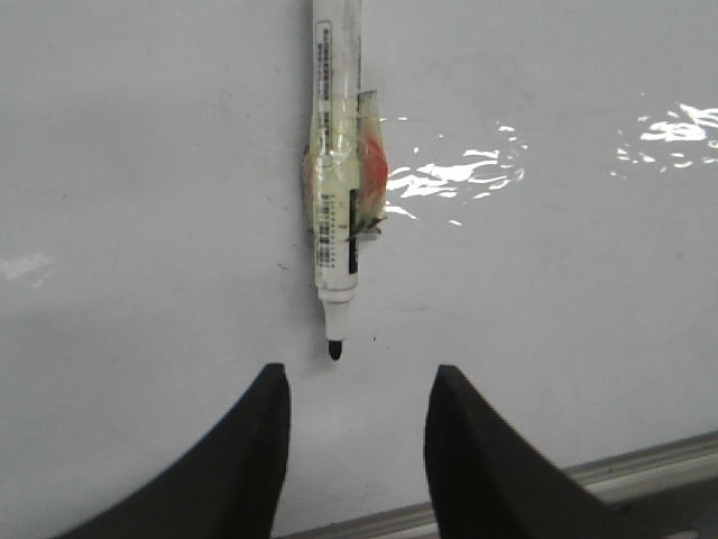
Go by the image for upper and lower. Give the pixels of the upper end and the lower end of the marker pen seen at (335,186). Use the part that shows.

(333,0) and (337,358)

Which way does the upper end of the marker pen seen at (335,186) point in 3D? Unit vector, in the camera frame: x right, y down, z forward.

[0.00, -0.98, -0.19]

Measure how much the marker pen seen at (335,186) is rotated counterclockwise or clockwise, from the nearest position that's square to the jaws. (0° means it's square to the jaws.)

3 degrees counterclockwise.

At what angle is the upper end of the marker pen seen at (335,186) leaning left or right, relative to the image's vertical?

1 degree left.

